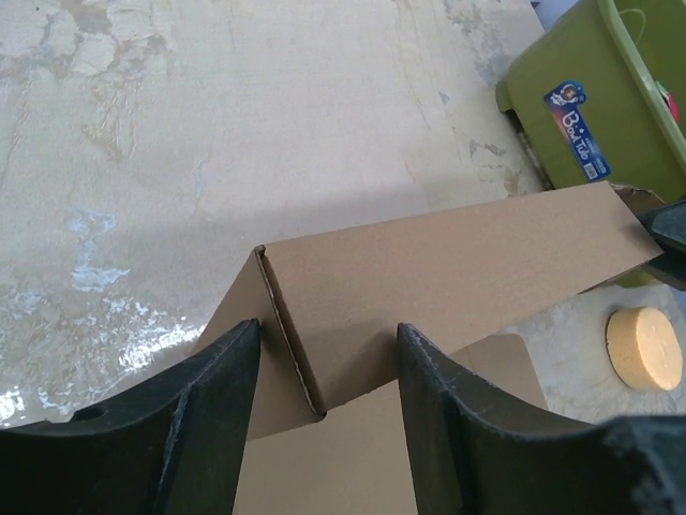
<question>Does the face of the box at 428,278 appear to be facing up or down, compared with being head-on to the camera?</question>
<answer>Up.</answer>
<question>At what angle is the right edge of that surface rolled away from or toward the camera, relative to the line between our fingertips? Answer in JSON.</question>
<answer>{"direction": "away", "degrees": 23}</answer>
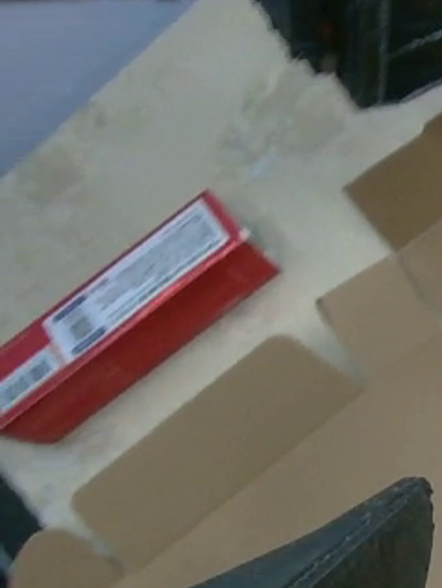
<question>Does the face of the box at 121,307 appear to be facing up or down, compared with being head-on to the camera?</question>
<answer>Up.</answer>
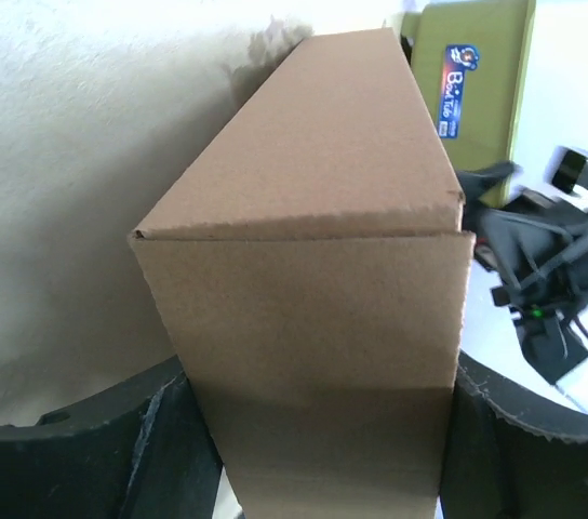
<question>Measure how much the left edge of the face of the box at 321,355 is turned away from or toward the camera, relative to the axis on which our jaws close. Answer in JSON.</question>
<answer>{"direction": "away", "degrees": 2}</answer>
